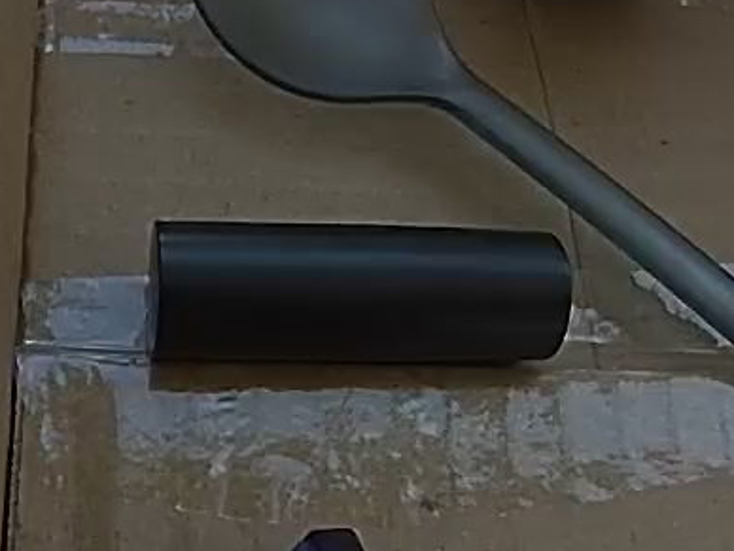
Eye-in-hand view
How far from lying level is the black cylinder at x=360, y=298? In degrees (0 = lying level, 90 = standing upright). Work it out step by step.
Ends: left x=146, y=286; right x=573, y=309
Axis, right to left (right, down, forward): x=-0.98, y=-0.05, z=-0.19
Up: x=0.21, y=-0.47, z=-0.86
Result: 1 degree.
